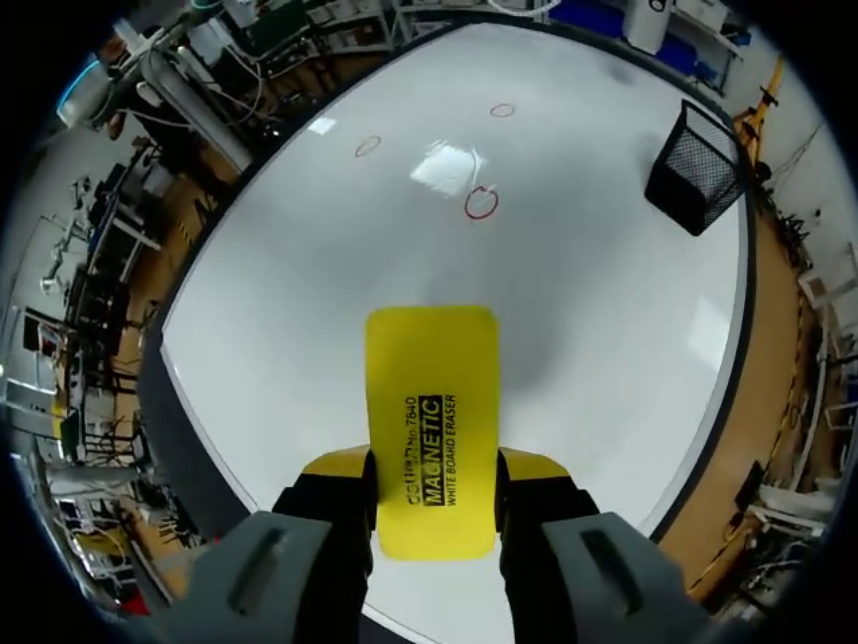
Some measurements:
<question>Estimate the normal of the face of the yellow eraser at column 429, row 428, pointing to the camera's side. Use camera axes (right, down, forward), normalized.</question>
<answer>(0.00, -0.19, -0.98)</answer>
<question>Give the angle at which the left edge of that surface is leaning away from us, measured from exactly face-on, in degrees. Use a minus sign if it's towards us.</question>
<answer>0</answer>
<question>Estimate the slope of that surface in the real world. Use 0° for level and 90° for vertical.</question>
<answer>12°</answer>
